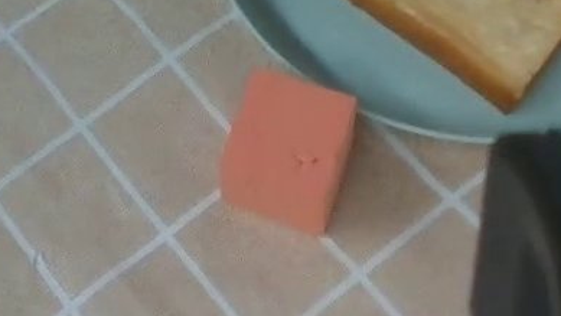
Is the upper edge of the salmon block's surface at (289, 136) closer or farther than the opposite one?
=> farther
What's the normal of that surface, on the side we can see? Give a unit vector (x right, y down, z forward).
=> x=-0.03, y=-0.35, z=-0.94
